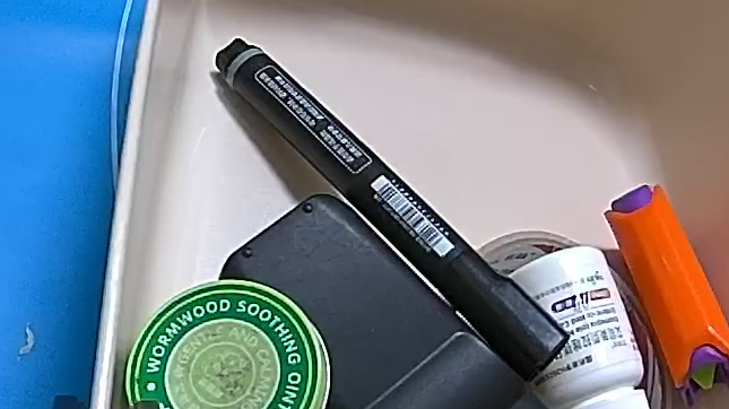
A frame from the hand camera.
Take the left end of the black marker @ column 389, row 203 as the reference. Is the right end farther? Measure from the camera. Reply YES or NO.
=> NO
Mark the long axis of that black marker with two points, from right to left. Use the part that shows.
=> column 546, row 365 and column 224, row 47
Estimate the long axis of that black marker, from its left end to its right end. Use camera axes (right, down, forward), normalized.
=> [0.66, 0.65, -0.37]
